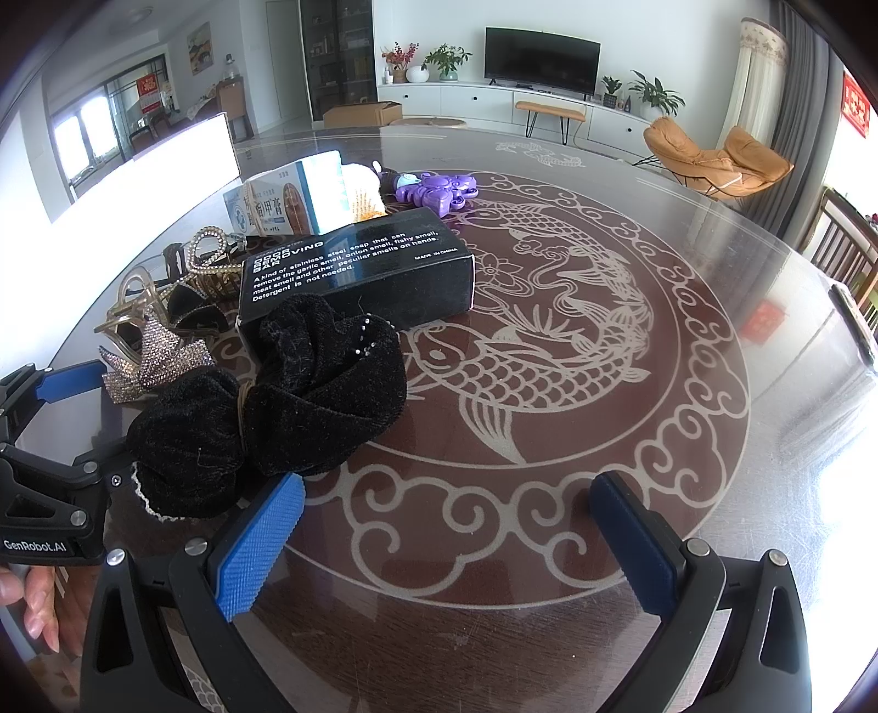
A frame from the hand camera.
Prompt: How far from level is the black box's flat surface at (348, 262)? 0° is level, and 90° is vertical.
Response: 1°

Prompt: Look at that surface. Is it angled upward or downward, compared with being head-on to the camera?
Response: Upward

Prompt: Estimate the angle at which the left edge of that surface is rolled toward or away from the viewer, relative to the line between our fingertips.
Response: Away from the viewer by 1°

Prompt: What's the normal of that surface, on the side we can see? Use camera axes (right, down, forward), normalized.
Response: x=-0.02, y=-0.64, z=-0.77

